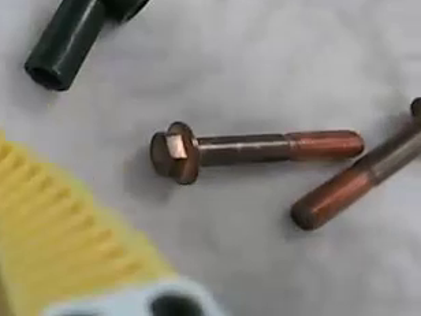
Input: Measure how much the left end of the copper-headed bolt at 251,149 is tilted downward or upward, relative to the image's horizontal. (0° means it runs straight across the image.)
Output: 4 deg down.
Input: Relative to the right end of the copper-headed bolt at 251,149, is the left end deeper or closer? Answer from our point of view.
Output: Closer.
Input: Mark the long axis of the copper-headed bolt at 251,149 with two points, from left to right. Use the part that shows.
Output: 150,156 and 363,142
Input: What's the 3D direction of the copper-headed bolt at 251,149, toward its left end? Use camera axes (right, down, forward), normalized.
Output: (-0.88, 0.10, -0.47)
